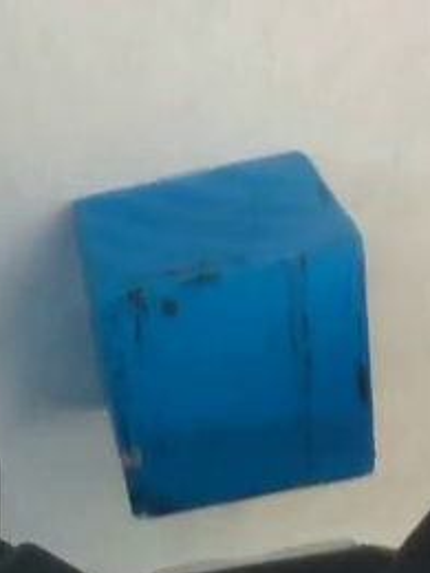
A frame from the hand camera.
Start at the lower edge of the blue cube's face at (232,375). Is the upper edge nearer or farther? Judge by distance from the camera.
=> Nearer.
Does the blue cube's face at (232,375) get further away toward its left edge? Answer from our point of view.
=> No.
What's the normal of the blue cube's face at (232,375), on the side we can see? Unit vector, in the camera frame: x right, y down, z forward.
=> x=0.14, y=0.37, z=-0.92
